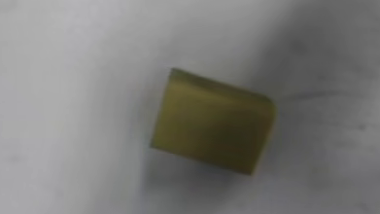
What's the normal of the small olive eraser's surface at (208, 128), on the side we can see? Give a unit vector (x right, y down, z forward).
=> x=-0.05, y=0.30, z=-0.95
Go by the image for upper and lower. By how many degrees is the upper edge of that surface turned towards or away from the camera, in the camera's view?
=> 20 degrees towards
